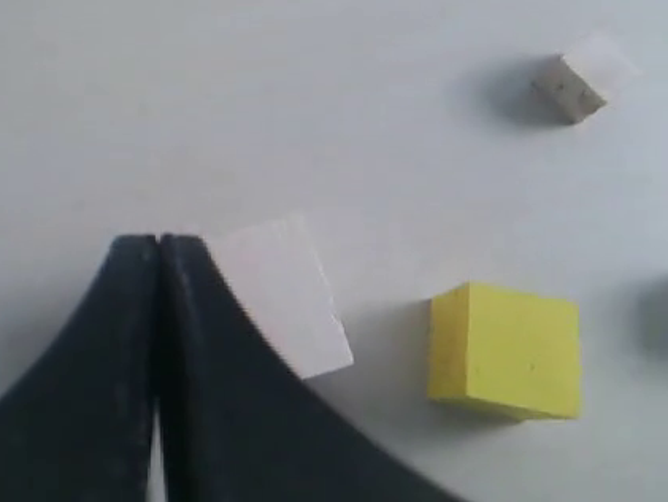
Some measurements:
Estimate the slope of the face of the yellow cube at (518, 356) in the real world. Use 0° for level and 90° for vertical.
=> 0°
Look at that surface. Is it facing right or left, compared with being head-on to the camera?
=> right
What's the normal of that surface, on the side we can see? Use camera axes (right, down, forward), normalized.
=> (0.25, -0.19, -0.95)
